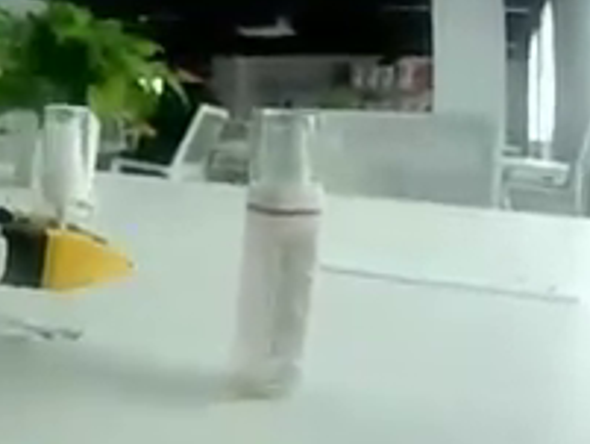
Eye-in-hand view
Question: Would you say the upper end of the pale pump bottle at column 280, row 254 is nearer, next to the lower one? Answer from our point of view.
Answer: yes

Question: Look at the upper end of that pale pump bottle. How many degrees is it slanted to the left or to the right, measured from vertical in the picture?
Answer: to the right by 5 degrees

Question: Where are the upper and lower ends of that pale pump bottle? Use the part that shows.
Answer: column 288, row 111 and column 262, row 397

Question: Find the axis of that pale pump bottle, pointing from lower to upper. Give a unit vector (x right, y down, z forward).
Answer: (0.08, -0.99, -0.12)

